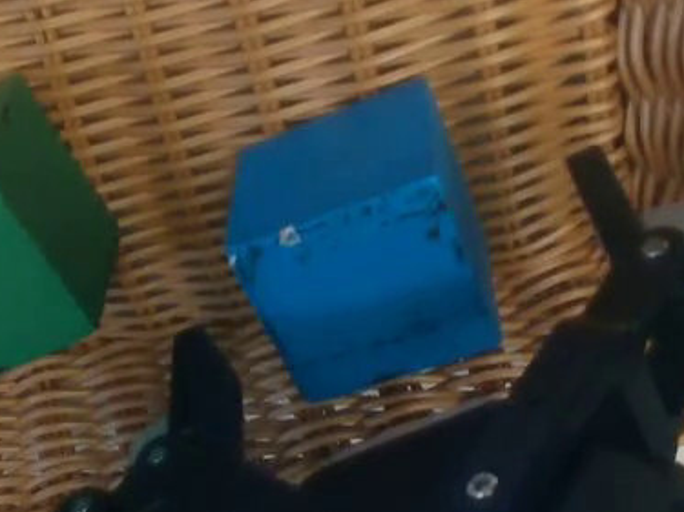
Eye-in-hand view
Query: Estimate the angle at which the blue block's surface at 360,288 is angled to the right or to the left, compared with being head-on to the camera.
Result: 0°.
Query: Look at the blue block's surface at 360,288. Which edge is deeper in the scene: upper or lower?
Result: The lower edge.
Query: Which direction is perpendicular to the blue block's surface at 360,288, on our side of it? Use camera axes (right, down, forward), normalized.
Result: x=-0.01, y=0.53, z=-0.85
